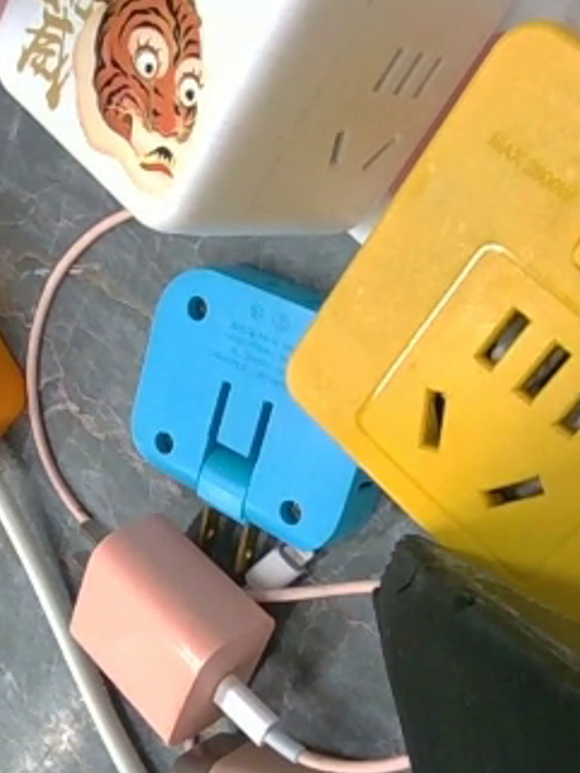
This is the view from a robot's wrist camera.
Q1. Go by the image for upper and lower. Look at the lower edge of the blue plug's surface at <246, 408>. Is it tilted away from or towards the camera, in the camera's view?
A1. Away

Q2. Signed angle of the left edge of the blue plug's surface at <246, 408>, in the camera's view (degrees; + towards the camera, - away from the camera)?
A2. -35

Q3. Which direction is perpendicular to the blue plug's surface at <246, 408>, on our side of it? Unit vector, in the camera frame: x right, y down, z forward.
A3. (-0.54, 0.11, -0.83)

